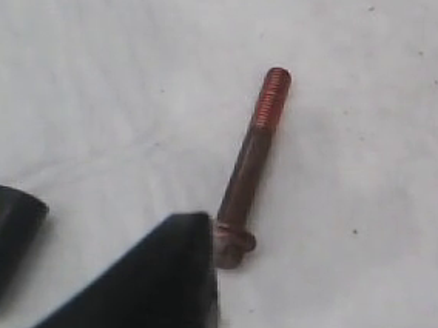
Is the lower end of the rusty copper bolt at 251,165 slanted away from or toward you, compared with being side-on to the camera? Toward
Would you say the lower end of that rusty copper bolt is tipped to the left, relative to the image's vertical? Yes
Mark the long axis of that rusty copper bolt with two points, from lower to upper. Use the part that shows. 219,268 and 280,68
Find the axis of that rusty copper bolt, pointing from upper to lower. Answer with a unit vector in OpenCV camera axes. x=-0.27, y=0.86, z=-0.44
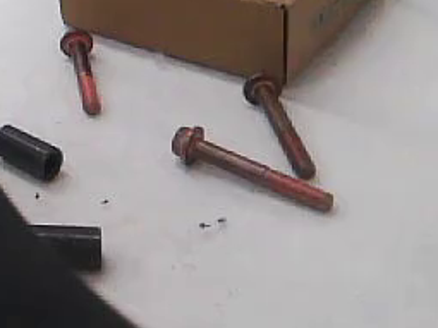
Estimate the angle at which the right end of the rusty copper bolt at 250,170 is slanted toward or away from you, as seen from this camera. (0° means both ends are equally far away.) Toward by 19°
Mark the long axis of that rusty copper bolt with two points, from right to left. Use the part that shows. 332,205 and 173,138
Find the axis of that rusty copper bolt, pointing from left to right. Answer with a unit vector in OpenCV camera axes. x=0.86, y=0.35, z=-0.36
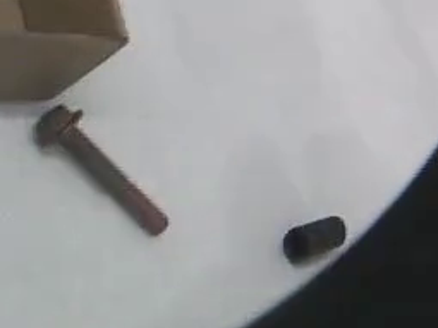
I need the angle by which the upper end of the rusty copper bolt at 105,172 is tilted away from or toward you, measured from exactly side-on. Toward by 15°
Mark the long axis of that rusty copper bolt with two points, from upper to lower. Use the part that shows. 46,112 and 162,232
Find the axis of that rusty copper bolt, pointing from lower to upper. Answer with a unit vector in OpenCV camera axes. x=-0.63, y=-0.71, z=-0.32
